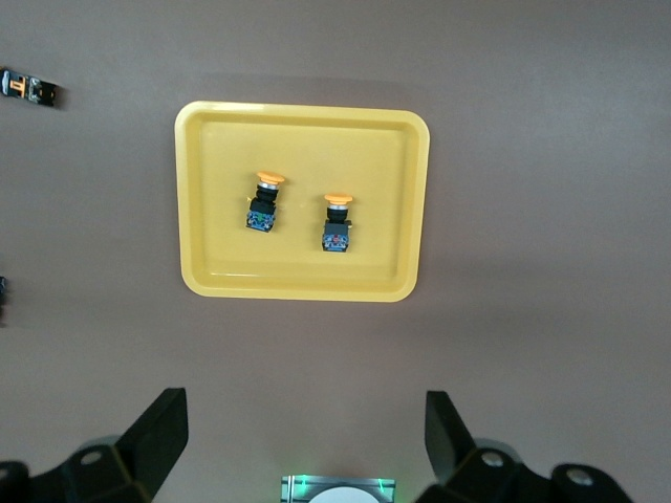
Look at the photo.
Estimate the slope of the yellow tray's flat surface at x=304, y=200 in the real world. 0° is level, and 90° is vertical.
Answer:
0 degrees
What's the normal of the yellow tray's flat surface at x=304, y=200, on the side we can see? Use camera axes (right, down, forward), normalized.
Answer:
(0.02, 0.24, -0.97)
